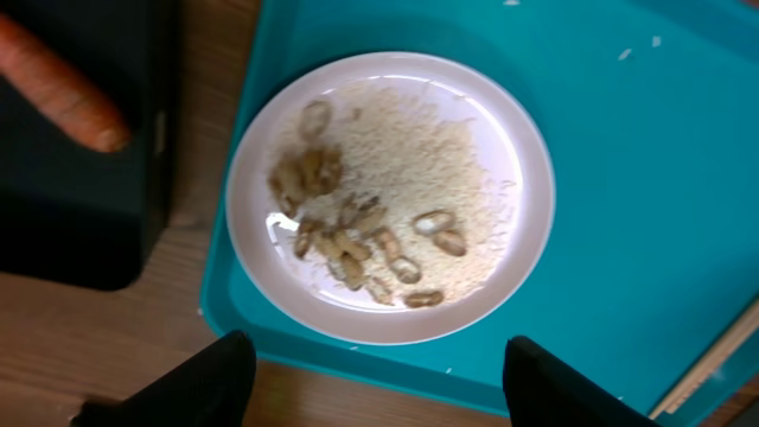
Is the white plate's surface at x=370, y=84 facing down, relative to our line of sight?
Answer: Yes.
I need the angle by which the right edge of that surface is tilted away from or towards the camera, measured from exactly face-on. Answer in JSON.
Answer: {"direction": "away", "degrees": 1}
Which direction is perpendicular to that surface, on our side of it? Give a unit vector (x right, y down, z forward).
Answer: (0.04, 0.45, -0.89)
